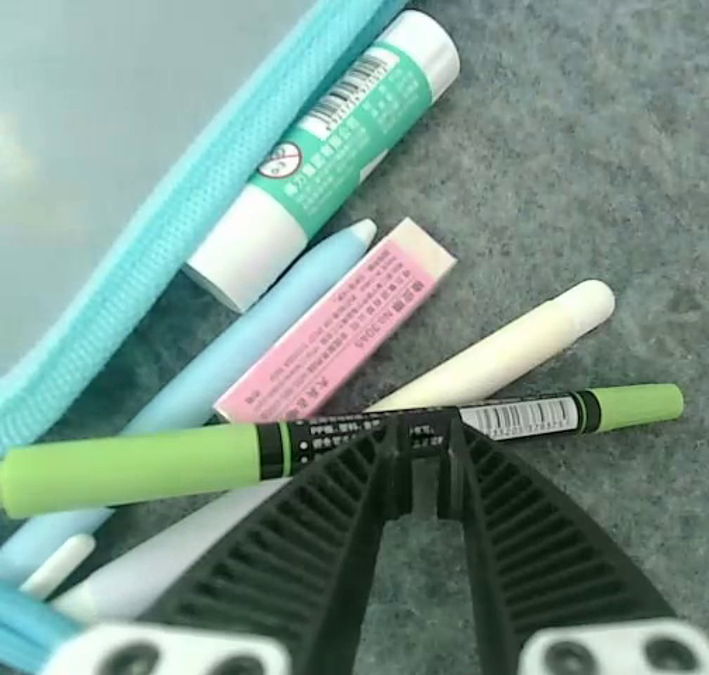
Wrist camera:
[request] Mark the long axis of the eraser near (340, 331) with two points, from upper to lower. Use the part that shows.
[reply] (434, 236) and (240, 432)
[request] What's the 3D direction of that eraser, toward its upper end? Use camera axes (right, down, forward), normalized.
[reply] [0.68, -0.71, 0.20]
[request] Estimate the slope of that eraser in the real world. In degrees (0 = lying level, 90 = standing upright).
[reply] 2 degrees.
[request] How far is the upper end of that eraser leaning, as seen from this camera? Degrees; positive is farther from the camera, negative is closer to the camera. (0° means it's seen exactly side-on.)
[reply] 11
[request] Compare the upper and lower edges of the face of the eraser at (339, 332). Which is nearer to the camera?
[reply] Lower.
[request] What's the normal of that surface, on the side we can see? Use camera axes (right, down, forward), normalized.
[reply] [0.08, -0.20, -0.98]
